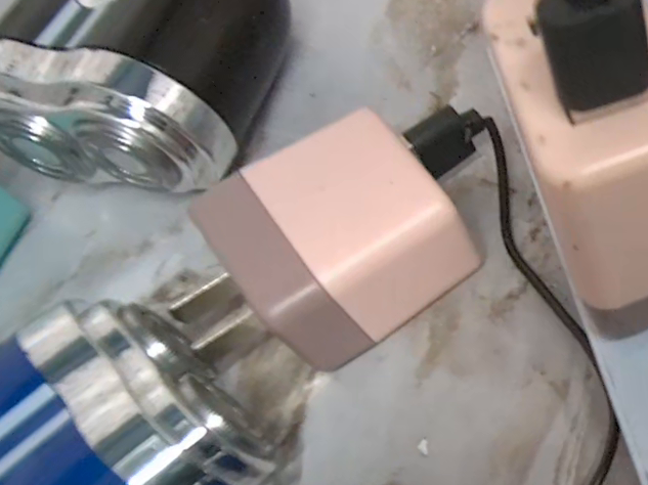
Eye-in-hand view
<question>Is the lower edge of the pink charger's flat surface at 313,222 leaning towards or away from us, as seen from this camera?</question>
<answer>towards us</answer>
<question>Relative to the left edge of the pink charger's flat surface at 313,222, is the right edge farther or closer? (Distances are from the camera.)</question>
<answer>closer</answer>
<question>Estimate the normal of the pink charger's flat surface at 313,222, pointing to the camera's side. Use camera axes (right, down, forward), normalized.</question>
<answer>x=-0.43, y=-0.56, z=-0.71</answer>
